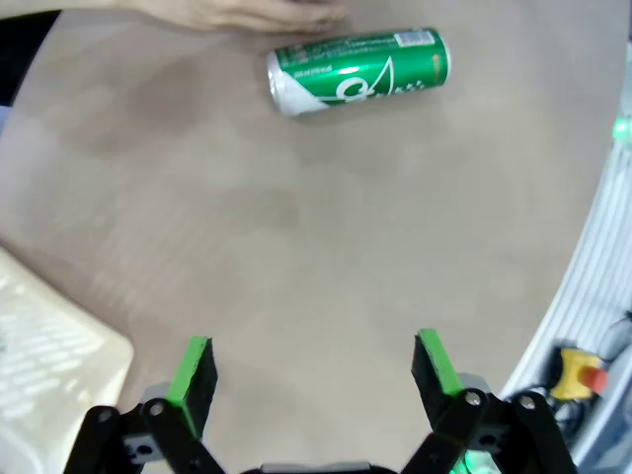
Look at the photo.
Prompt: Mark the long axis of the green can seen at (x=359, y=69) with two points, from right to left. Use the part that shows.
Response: (x=449, y=56) and (x=270, y=90)

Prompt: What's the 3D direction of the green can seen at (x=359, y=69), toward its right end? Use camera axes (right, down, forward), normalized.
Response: (0.96, -0.26, 0.03)

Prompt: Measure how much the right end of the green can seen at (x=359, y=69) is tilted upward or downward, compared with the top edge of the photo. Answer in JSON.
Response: {"direction": "up", "degrees": 11}

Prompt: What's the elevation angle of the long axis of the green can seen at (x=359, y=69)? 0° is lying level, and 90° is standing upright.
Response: 1°

